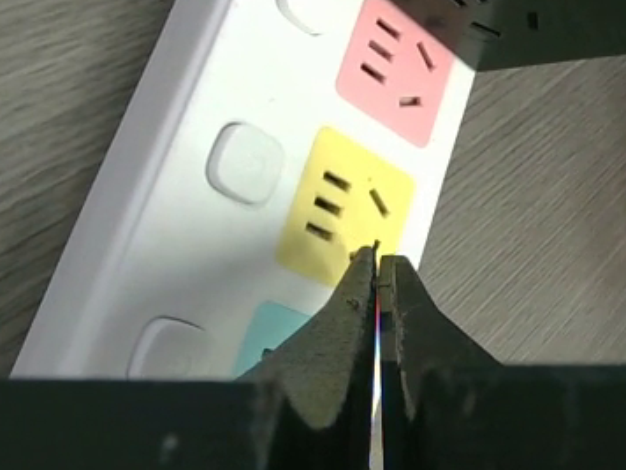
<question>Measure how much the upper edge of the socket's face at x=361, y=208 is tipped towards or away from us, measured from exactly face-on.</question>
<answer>1 deg towards</answer>
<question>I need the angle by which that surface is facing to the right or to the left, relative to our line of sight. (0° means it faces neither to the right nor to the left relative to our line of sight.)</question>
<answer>41 deg right</answer>
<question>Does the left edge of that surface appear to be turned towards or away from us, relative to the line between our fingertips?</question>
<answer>towards</answer>
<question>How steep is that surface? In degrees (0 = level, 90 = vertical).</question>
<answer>1 deg</answer>
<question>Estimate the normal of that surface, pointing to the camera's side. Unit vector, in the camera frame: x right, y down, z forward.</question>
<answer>[0.60, 0.04, -0.80]</answer>
